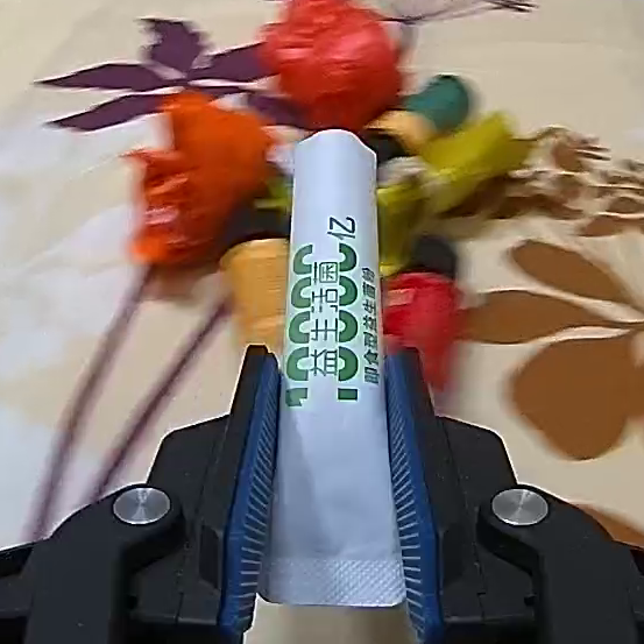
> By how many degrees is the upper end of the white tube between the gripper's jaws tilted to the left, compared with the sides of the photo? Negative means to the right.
1
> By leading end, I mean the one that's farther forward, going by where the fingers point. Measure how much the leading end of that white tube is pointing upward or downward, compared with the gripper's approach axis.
Upward by 33°.
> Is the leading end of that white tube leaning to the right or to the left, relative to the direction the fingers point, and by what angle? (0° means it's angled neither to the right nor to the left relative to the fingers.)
To the left by 1°.
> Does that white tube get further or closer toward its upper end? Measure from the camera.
Further.
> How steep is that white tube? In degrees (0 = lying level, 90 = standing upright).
10°.
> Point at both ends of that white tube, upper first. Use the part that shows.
(330, 129) and (335, 607)
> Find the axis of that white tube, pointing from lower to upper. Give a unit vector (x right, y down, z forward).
x=0.00, y=-0.85, z=0.53
